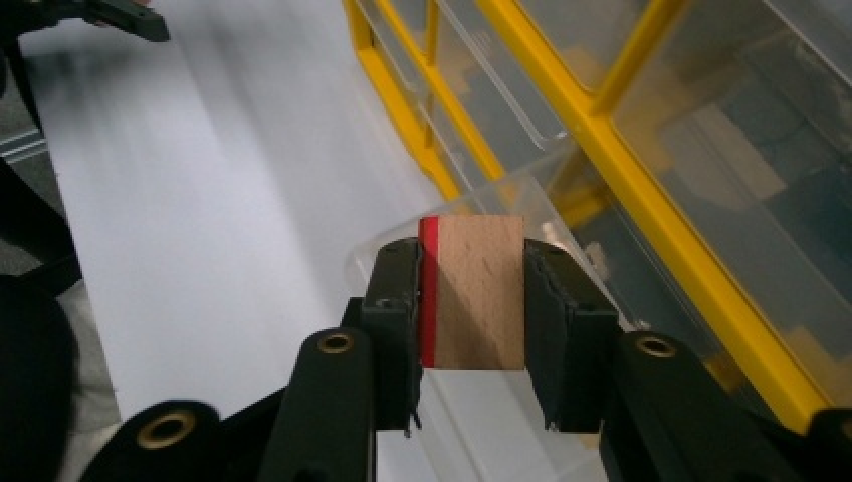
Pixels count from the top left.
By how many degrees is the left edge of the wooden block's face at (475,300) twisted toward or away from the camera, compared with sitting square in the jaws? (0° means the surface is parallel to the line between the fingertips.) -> 2 deg away
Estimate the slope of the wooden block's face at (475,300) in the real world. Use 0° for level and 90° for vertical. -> 11 deg
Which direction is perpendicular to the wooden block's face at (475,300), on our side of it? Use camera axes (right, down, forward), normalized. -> [-0.03, -0.16, -0.99]
